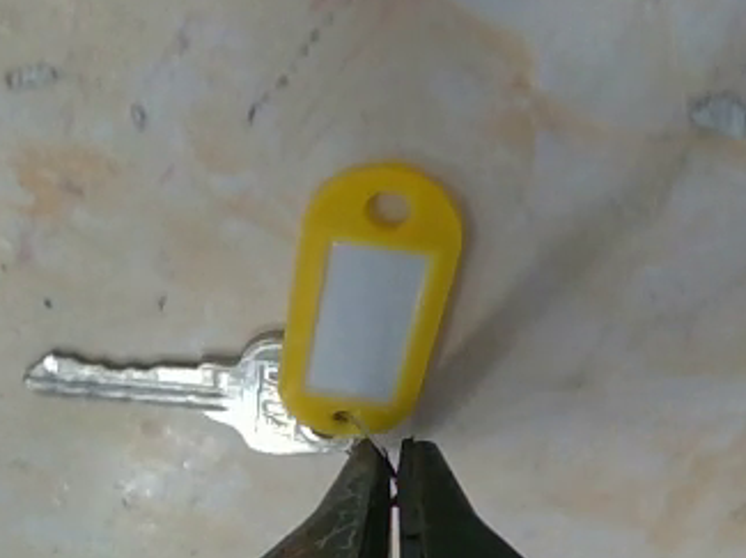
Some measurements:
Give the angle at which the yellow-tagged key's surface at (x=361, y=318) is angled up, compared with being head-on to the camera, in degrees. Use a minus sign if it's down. -38
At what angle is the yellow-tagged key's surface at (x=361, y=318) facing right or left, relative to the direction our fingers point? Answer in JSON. {"direction": "none", "degrees": 0}
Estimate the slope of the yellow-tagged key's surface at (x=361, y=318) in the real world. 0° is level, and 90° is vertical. 4 degrees
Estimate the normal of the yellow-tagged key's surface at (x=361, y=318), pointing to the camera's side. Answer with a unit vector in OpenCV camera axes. x=-0.04, y=0.58, z=-0.81
